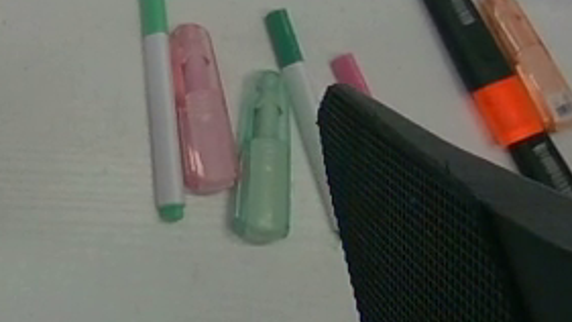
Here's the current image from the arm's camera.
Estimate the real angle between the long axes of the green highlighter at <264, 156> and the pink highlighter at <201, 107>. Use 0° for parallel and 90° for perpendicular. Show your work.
Ends: upper <267, 71>; lower <260, 243>
Axis, lower to upper (right, down, forward): x=0.04, y=-0.96, z=0.29
Other ends: upper <187, 24>; lower <216, 192>
Other axis, lower to upper: x=-0.19, y=-0.97, z=0.18
Result: 14 degrees.
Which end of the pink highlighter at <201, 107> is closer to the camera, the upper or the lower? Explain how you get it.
Ends: lower <216, 192>; upper <187, 24>
Axis, upper to lower (right, down, forward): x=0.19, y=0.97, z=-0.18
Result: Lower.
